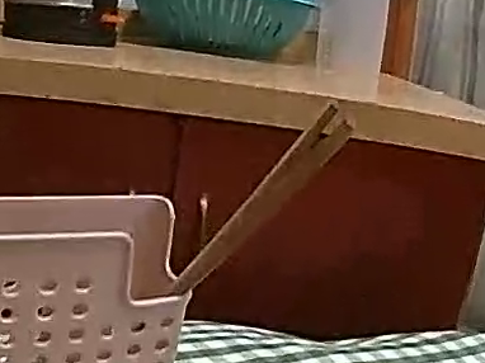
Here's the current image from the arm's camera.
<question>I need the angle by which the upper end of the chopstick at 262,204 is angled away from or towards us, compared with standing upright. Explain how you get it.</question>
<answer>Ends: upper 347,114; lower 174,292
Axis, lower to upper (right, down, forward): x=0.69, y=-0.71, z=-0.15
Up: x=0.16, y=-0.96, z=-0.21
Result: 3 deg away from us</answer>
